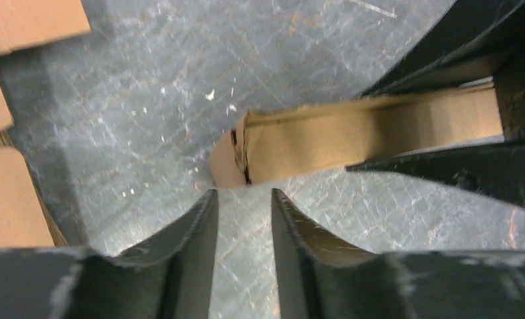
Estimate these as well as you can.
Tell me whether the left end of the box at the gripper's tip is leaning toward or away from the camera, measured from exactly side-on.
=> Toward the camera.
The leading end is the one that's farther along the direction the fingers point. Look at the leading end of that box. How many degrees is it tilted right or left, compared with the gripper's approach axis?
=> 74° right.
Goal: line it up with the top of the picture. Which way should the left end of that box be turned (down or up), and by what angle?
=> Turn it 11° up.
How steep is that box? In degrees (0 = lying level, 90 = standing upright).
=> 0°.
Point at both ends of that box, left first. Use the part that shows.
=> [208, 161] and [497, 105]
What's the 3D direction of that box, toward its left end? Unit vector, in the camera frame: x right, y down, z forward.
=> x=-0.94, y=0.19, z=-0.27
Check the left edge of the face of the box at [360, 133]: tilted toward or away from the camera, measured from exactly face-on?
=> Toward the camera.
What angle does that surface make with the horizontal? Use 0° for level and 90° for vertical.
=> 10°.
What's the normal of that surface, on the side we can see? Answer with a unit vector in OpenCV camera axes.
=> x=0.28, y=0.02, z=-0.96
